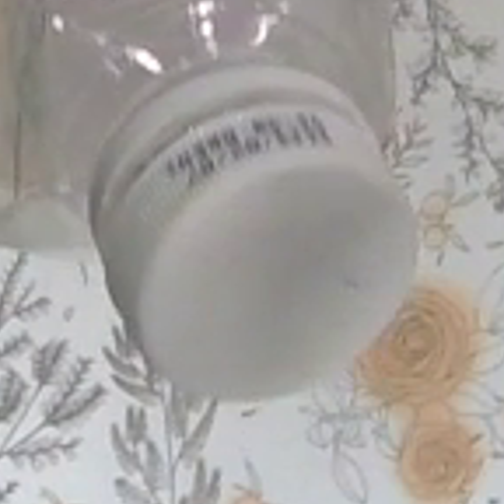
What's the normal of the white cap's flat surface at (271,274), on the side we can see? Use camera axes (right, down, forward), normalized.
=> x=0.34, y=0.64, z=-0.68
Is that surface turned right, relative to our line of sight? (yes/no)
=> Yes.
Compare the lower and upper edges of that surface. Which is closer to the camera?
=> The upper edge.
